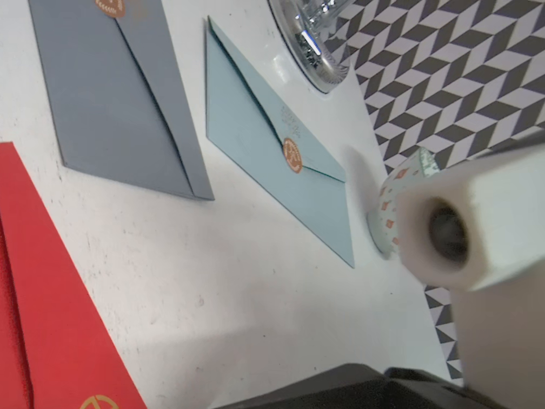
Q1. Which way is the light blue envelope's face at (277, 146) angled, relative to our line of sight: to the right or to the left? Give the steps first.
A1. Normal (right, down, forward): x=0.84, y=-0.40, z=-0.36
Result: to the right

